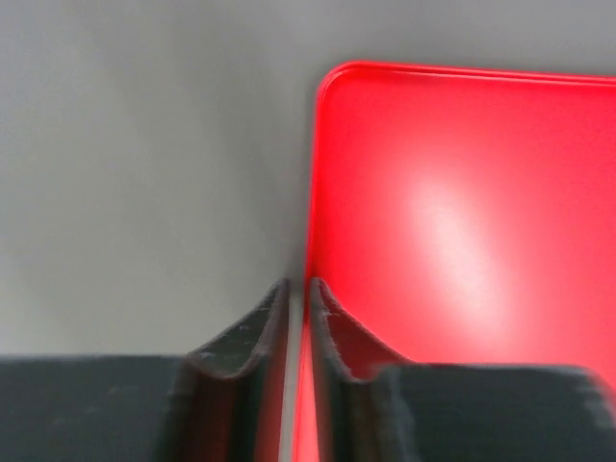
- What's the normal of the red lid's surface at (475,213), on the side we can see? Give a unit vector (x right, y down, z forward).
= (-0.04, 0.23, -0.97)
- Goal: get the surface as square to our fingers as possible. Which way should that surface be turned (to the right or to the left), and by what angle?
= Turn it 4 deg right
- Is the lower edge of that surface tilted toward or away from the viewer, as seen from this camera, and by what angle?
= 11 deg away
